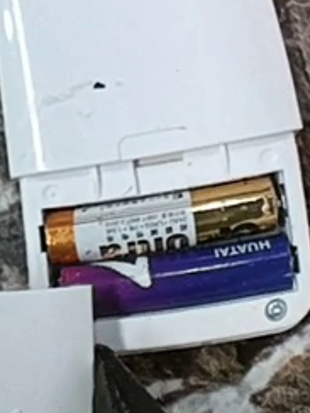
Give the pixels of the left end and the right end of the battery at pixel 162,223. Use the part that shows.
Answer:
46,239 and 279,202
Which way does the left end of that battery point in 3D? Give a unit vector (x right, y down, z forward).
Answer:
x=-0.99, y=0.14, z=-0.06
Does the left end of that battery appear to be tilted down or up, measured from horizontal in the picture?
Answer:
Down
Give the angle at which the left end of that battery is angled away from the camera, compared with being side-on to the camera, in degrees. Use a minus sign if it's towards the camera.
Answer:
-4
